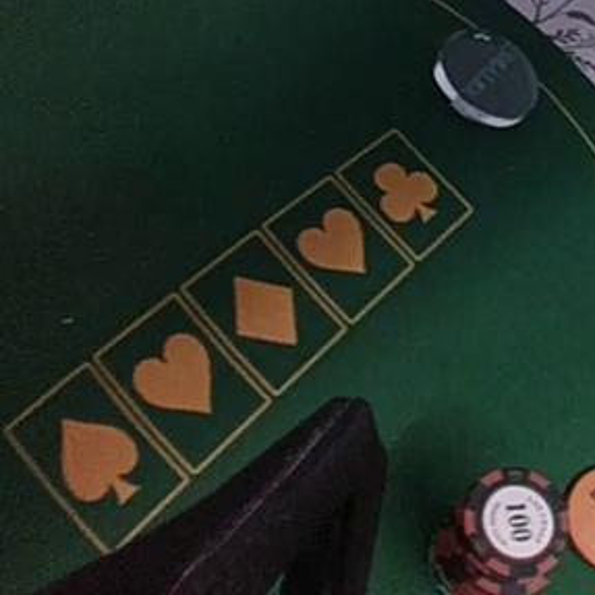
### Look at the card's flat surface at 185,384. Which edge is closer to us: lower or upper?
Lower.

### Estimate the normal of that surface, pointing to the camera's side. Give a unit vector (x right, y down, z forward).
[0.19, -0.34, -0.92]

